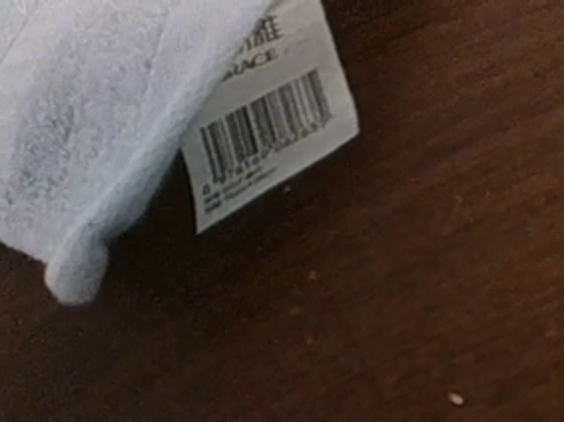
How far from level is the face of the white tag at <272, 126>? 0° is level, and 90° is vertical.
2 degrees
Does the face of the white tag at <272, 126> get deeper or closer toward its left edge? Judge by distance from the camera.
deeper
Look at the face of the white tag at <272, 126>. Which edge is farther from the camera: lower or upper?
upper
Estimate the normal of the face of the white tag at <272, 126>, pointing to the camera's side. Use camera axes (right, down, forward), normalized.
[-0.40, -0.30, -0.86]
